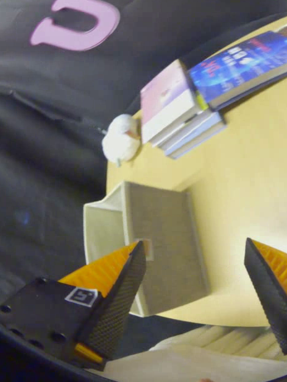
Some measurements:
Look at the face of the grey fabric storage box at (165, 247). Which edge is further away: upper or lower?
Upper
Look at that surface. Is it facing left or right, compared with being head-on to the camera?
Right
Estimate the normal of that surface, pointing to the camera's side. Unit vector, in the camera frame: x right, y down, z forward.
(0.61, -0.32, -0.72)
